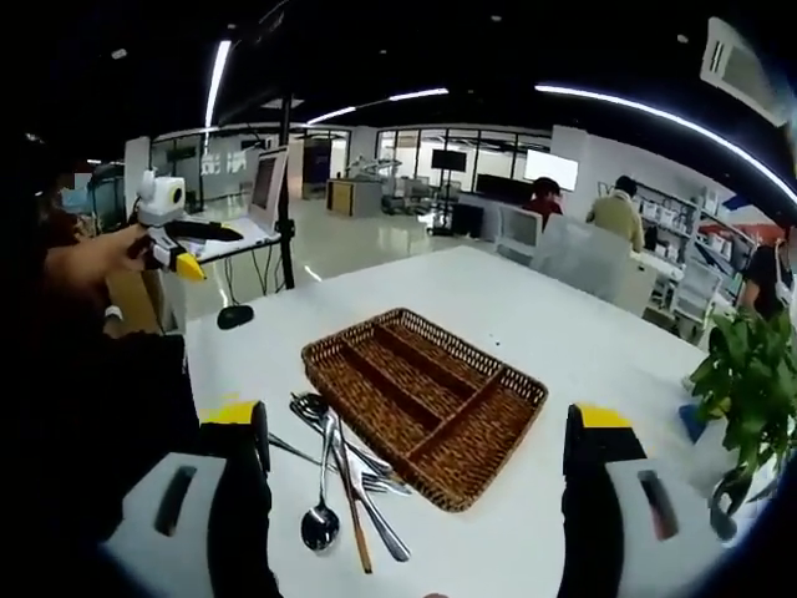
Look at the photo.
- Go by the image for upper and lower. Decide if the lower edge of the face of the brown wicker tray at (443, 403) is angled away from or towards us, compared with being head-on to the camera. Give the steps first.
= Normal (right, down, forward): x=0.06, y=-0.87, z=-0.49
Result: Towards
